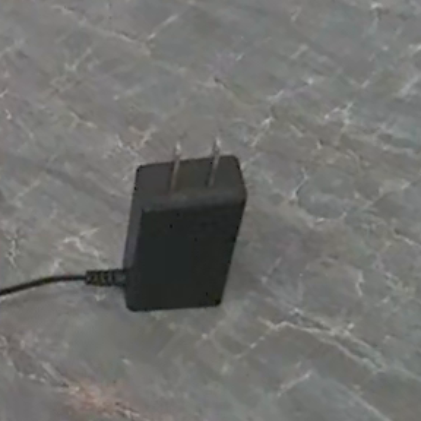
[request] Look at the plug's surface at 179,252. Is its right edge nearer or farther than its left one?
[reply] Farther
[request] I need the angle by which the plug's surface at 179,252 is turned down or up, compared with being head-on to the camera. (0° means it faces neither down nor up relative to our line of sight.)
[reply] 41 deg down
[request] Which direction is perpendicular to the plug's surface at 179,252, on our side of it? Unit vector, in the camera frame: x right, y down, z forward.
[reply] (0.17, 0.63, -0.76)
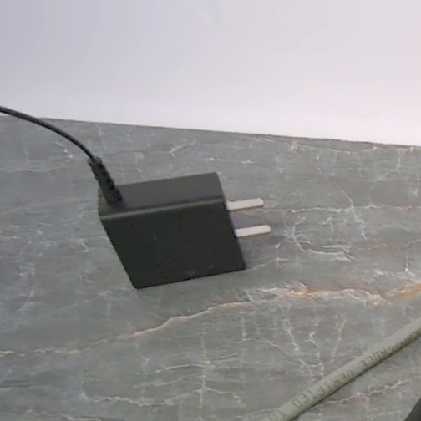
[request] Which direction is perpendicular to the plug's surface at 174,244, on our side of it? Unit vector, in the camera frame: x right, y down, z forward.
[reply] (0.05, 0.47, -0.88)
